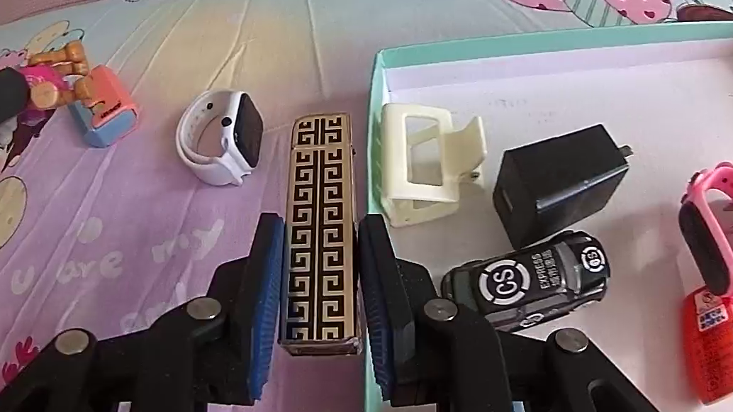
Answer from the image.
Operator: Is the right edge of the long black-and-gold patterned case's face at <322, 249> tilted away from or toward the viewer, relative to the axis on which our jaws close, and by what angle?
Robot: 6 degrees toward
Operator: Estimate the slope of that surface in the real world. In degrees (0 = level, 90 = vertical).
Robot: 8 degrees
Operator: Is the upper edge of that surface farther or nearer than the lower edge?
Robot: Farther
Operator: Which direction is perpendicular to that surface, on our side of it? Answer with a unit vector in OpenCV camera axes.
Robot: [-0.02, -0.57, -0.82]
